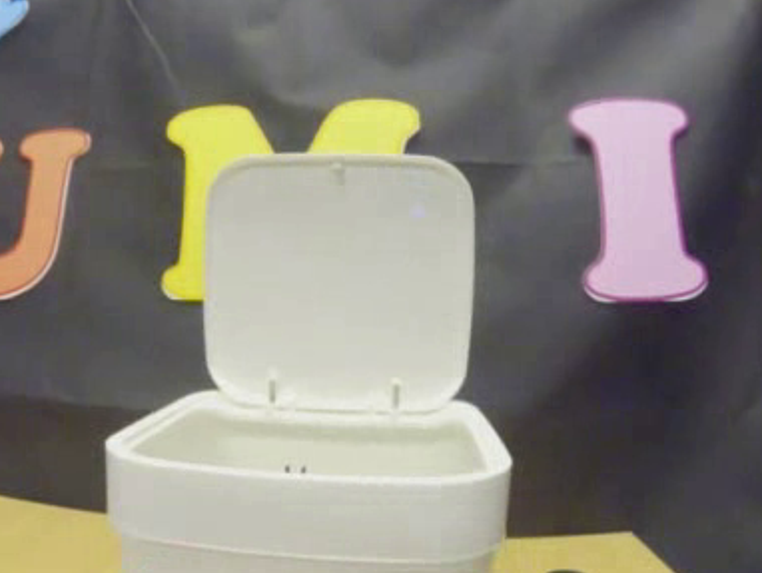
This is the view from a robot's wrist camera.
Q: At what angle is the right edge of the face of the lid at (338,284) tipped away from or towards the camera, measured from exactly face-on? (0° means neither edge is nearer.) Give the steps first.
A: Normal (right, down, forward): x=-0.03, y=0.07, z=-1.00
Result: towards the camera by 6°
